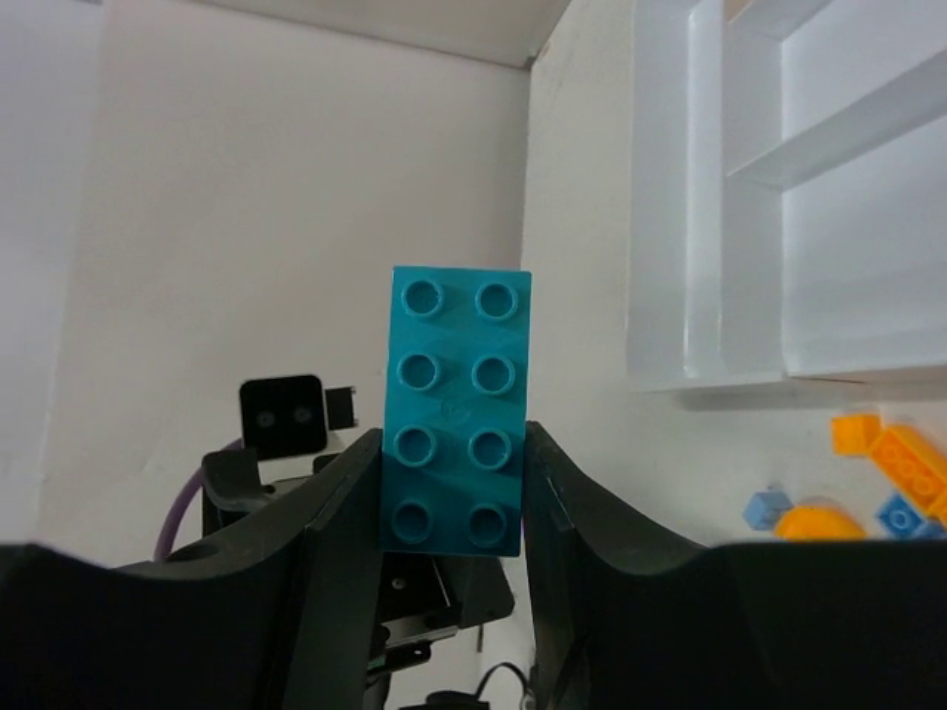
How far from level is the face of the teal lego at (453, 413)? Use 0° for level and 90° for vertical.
78 deg.

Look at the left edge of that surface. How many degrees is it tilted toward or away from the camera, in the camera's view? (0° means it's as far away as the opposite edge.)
3 deg away from the camera.

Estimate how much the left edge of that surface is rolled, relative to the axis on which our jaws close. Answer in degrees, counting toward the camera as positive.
0

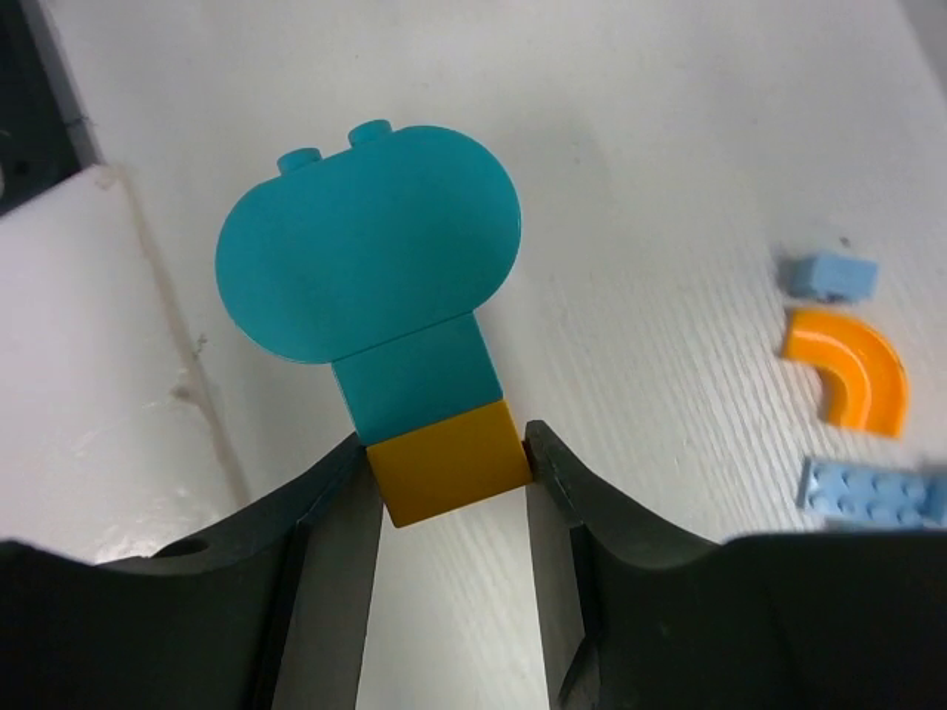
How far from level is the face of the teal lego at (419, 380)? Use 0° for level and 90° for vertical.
15 deg.

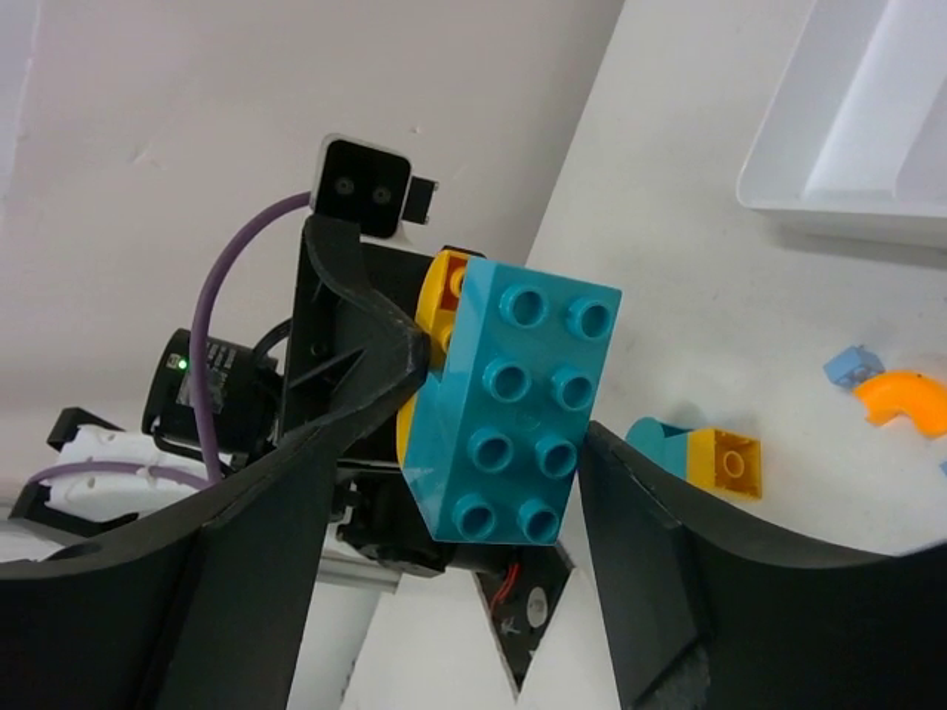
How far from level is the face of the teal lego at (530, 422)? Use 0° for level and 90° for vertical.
86 deg.

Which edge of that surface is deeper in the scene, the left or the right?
The right edge.

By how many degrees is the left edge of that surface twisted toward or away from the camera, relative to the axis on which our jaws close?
10 deg toward the camera.

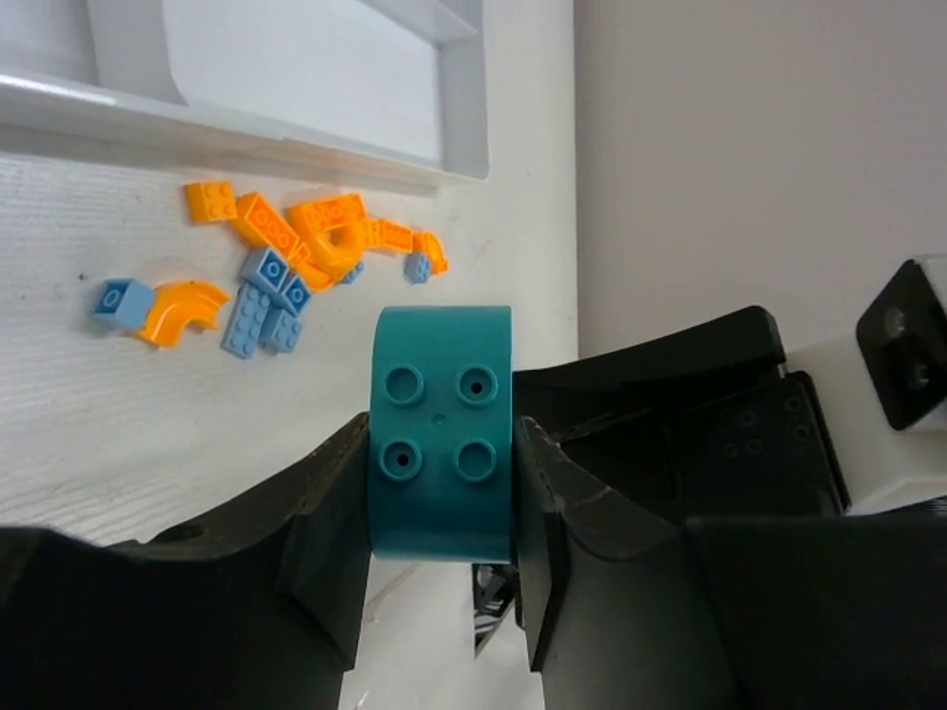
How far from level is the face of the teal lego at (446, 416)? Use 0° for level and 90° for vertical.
65 deg.

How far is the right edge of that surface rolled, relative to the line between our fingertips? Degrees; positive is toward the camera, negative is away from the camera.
-1

